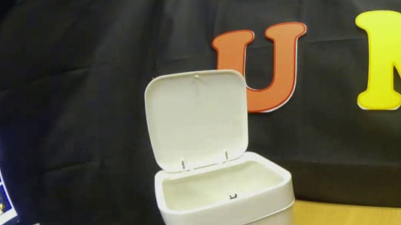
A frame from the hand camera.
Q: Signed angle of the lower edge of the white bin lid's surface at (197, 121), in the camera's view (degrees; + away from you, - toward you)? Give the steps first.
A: Normal (right, down, forward): [0.24, 0.11, -0.96]
Result: 8
